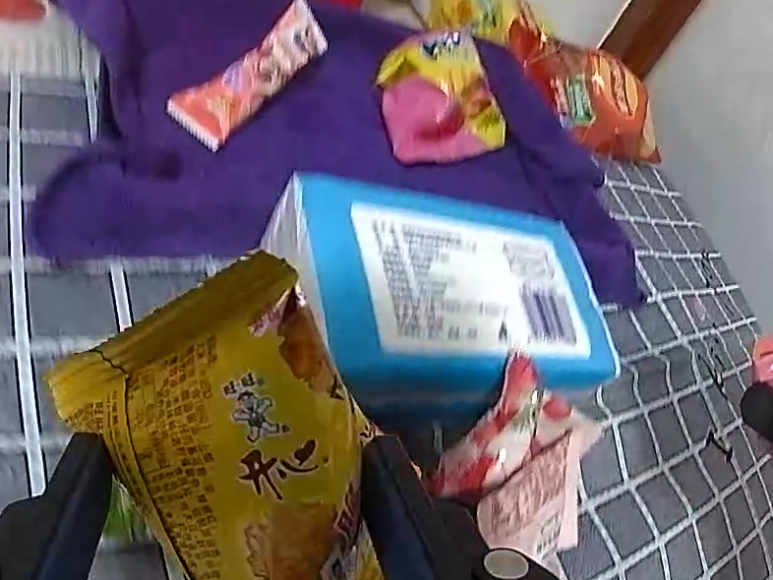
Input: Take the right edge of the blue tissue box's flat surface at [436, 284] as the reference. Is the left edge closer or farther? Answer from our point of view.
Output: closer
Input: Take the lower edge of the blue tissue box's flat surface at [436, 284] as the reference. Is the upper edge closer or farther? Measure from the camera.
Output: farther
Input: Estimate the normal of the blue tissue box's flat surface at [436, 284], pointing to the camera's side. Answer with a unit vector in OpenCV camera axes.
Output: [0.47, -0.51, -0.72]
